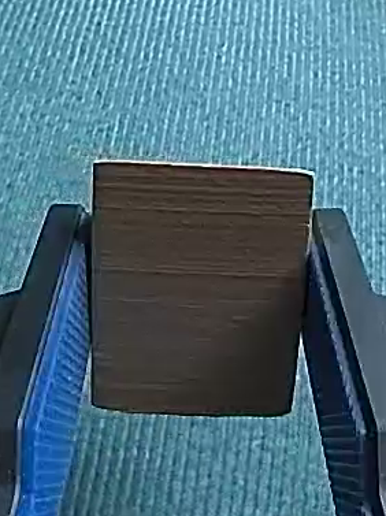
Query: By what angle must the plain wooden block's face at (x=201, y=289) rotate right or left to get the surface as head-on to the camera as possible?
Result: Turn it 2° right.
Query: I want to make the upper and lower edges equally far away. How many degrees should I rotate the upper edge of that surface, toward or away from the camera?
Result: Turn it 24° away from the camera.
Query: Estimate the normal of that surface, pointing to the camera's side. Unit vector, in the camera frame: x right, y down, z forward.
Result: [-0.05, 0.37, -0.93]
